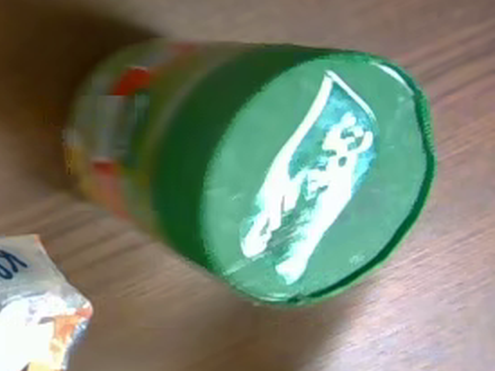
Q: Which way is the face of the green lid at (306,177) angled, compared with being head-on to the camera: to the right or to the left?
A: Right.
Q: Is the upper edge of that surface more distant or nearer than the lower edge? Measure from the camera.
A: Nearer.
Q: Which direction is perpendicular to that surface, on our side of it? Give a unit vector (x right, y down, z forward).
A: [0.61, 0.27, -0.75]
